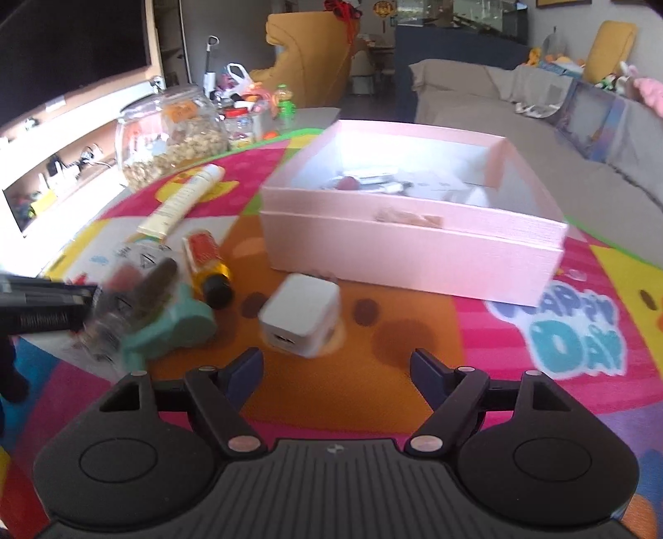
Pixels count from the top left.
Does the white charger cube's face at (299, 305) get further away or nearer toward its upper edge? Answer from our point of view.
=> Further away.
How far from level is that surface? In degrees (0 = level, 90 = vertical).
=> 1°.
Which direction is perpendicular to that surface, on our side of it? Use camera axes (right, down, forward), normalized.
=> x=-0.06, y=-0.76, z=-0.64
